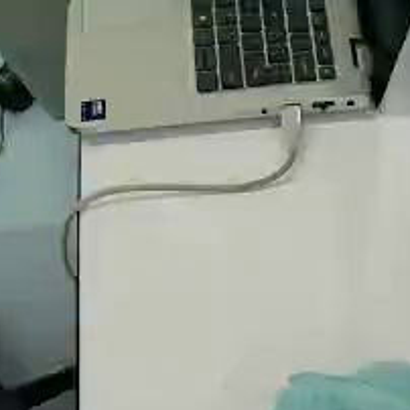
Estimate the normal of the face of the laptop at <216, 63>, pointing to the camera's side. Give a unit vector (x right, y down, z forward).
(-0.25, -0.65, -0.72)
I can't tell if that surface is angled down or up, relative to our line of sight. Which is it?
Up
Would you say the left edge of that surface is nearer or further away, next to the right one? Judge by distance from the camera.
Further away
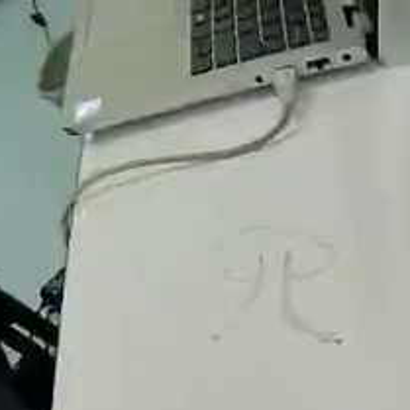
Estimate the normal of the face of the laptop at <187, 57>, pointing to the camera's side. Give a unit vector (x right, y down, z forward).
(-0.50, -0.67, -0.55)
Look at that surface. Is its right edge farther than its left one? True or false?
False
